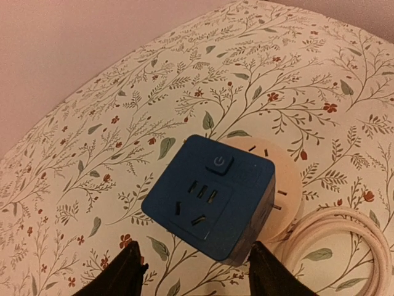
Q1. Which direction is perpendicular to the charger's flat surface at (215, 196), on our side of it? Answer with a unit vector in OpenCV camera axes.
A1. [-0.29, -0.55, -0.78]

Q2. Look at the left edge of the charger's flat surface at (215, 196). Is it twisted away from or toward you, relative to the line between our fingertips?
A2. Away.

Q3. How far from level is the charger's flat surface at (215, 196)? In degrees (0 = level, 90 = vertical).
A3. 1°.

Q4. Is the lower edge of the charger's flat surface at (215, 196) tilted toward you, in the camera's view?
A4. Yes.

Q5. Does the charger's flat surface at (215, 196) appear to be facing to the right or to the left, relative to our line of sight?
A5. Left.

